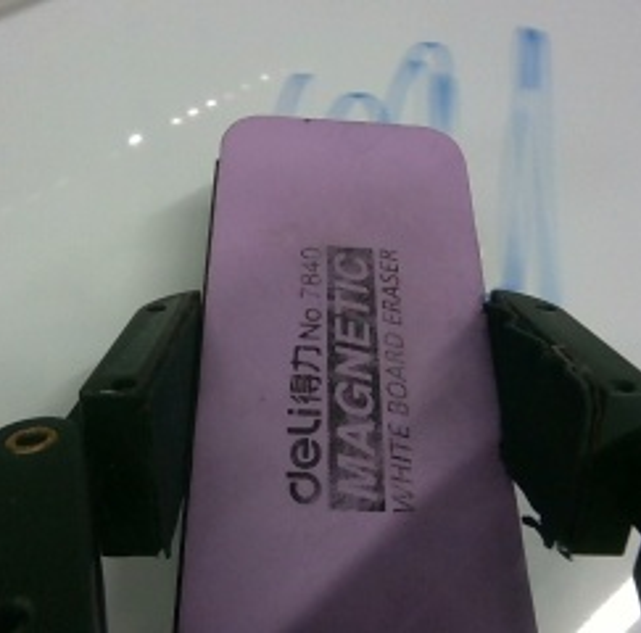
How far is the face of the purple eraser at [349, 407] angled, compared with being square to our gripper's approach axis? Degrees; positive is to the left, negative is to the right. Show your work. Normal (right, down, forward): x=0.10, y=-0.42, z=-0.90
Fingers: x=-0.05, y=-0.30, z=0.95
Result: -4
